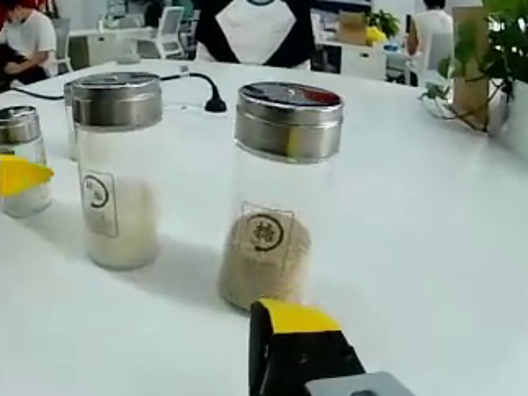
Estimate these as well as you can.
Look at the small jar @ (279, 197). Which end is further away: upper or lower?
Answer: Lower
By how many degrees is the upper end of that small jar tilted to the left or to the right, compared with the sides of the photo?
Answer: Right by 10 degrees
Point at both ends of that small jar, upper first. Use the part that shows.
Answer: (292, 83) and (253, 309)
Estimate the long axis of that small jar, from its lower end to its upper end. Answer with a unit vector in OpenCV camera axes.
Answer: [0.12, -0.87, -0.49]
